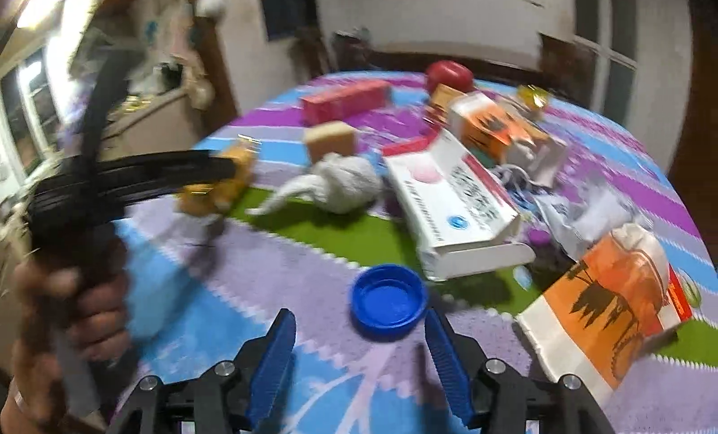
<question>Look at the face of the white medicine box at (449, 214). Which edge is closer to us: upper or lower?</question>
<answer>Lower.</answer>
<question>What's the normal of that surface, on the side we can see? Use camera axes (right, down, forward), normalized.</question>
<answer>x=-0.06, y=-0.76, z=-0.65</answer>
